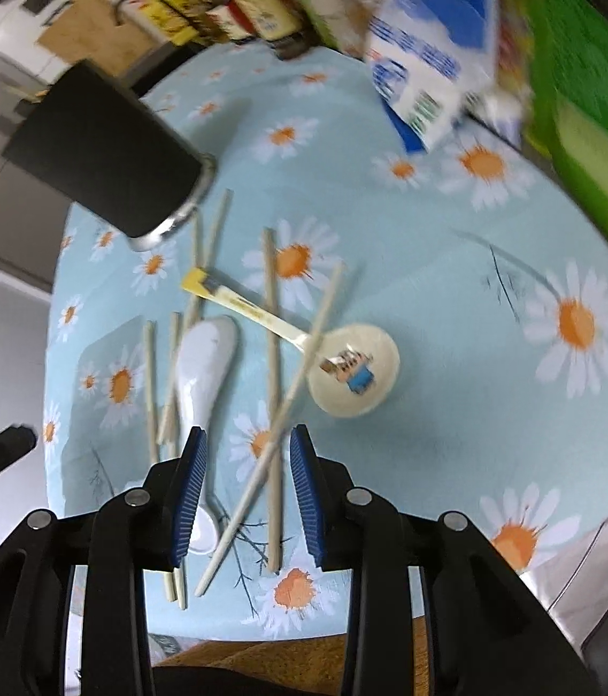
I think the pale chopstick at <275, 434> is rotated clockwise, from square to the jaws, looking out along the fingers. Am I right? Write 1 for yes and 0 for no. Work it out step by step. Ends: upper <342, 264>; lower <198, 596>
Axis, lower to upper (right, down, forward): [0.37, -0.92, 0.10]
Fingers: [-0.17, -0.24, 0.96]
Result: 1
